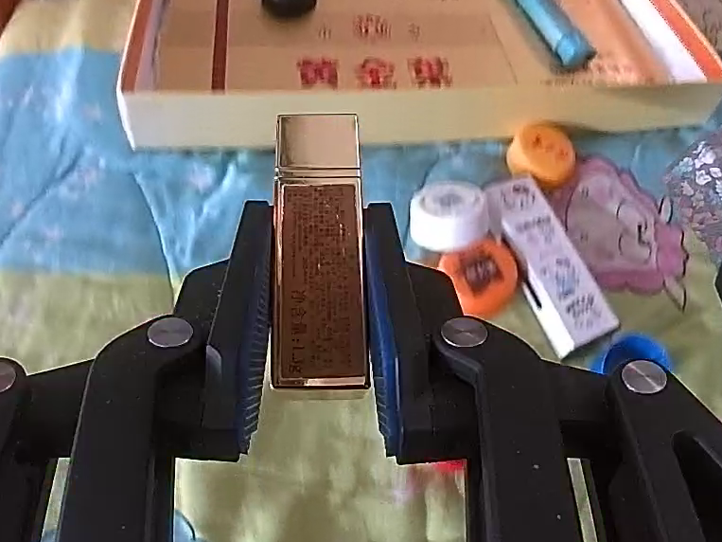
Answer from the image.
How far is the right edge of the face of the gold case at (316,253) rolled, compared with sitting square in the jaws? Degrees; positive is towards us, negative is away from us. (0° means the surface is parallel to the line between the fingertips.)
-1
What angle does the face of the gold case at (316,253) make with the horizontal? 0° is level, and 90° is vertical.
16 degrees
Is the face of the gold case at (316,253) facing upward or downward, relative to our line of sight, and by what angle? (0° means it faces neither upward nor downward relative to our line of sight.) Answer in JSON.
{"direction": "up", "degrees": 14}
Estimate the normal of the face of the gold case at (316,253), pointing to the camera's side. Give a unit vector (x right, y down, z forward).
(0.09, -0.22, -0.97)
